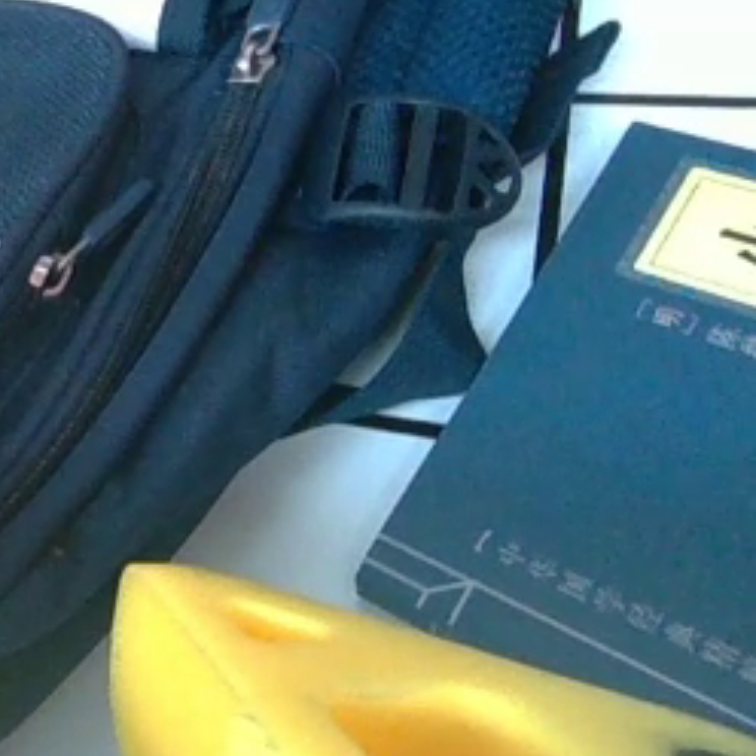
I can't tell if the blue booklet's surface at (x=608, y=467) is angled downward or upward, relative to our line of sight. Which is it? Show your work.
Normal (right, down, forward): x=-0.04, y=-0.54, z=-0.84
Result: up
